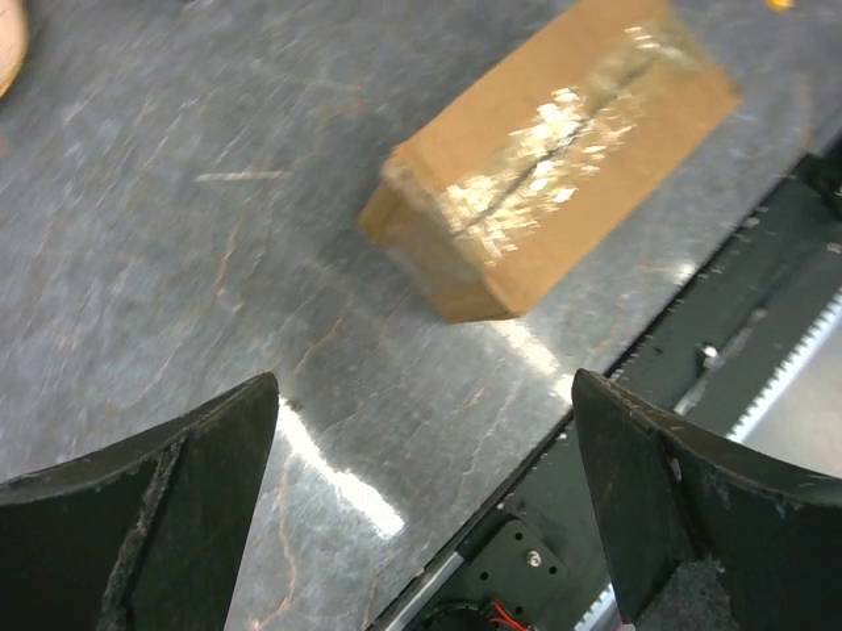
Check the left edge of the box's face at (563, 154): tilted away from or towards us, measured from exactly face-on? Towards us
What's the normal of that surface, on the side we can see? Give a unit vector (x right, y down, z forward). (0.17, -0.05, -0.98)
